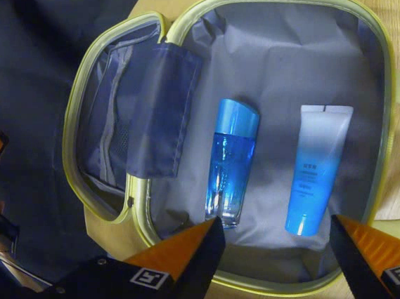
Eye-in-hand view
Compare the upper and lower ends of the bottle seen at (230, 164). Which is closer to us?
upper
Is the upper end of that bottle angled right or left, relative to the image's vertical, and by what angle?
10 degrees right
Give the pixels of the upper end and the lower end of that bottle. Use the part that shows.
(243, 101) and (220, 227)
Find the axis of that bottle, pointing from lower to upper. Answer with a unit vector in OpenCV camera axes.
x=0.15, y=-0.98, z=-0.14
